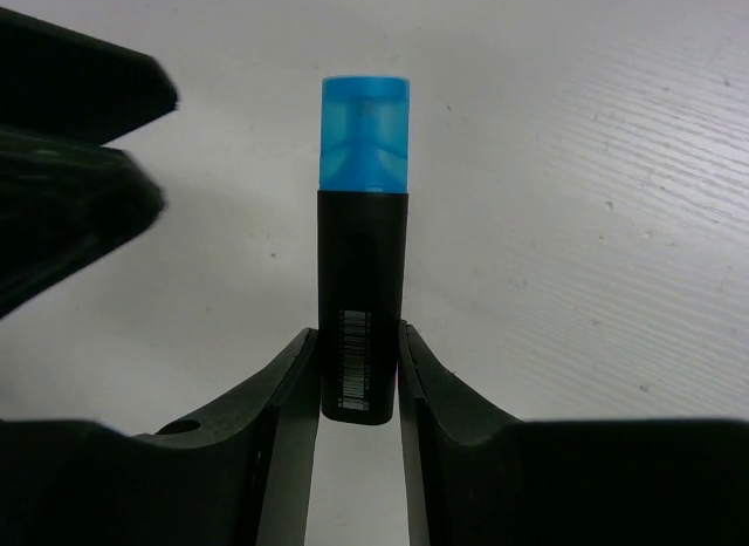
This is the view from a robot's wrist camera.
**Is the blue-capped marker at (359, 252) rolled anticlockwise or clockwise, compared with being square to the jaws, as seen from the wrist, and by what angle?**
2° clockwise

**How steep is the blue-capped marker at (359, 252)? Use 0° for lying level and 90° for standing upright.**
6°

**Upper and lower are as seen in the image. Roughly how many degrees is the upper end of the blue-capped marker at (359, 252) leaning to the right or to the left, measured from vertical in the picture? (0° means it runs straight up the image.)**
0°

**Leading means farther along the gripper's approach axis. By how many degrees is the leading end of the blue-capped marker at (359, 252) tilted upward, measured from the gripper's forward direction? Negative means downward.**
50

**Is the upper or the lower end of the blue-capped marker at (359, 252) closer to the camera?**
the upper end

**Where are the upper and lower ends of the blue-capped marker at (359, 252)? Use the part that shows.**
(360, 75) and (358, 423)

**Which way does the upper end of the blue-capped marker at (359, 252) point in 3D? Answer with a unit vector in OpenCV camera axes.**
[0.01, -0.99, -0.17]

